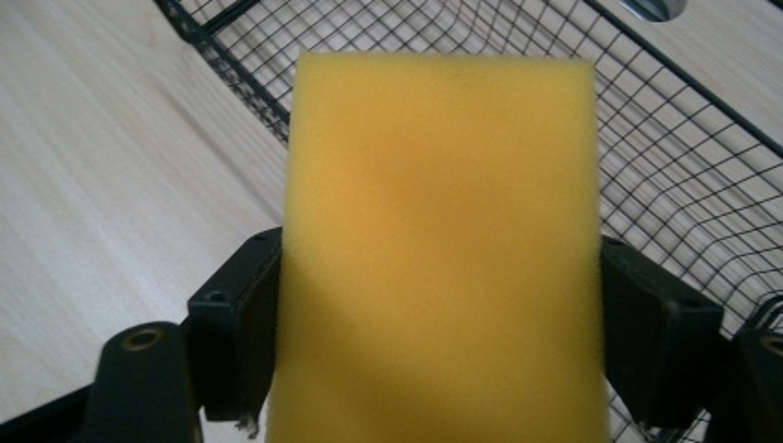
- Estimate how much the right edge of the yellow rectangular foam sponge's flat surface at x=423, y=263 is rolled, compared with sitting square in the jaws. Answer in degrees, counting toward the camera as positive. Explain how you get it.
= Normal (right, down, forward): (0.01, -0.12, -0.99)
Line between the fingertips: (1.00, 0.01, 0.01)
Result: 0
